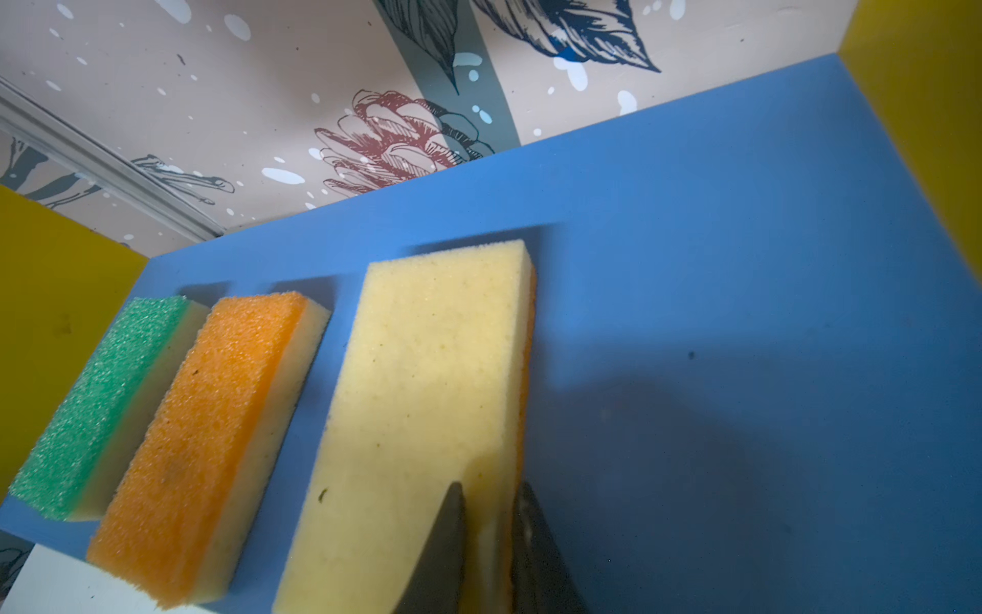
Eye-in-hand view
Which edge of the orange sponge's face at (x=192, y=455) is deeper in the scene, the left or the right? The left edge
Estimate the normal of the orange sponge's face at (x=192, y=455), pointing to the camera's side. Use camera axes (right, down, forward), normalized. [-0.38, -0.44, -0.81]
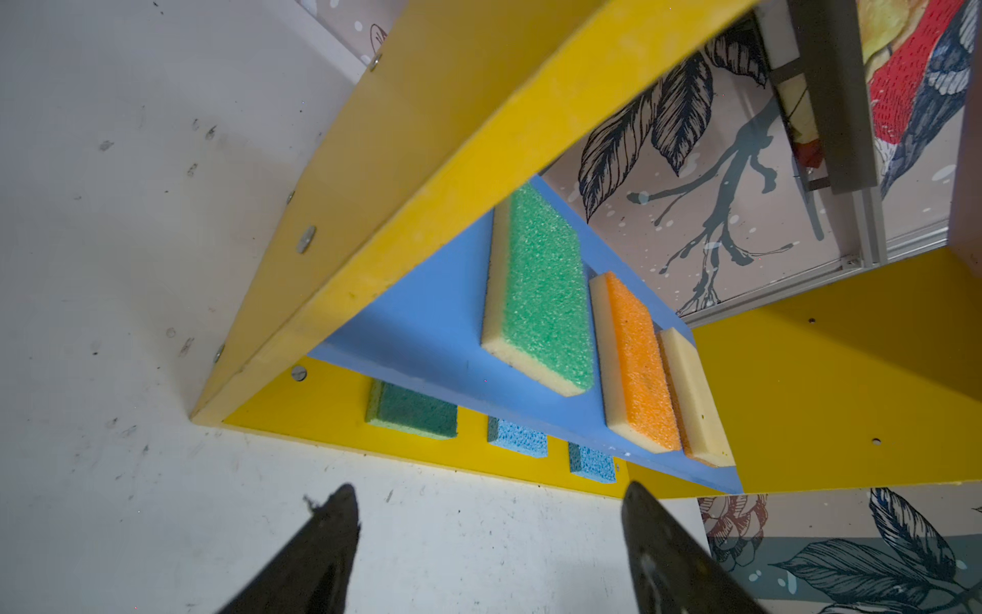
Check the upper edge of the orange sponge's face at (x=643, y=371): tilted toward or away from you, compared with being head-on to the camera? Away from me
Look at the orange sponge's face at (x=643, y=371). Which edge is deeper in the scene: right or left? The right edge
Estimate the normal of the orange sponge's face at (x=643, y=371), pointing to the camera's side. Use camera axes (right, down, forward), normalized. [0.70, -0.37, -0.61]
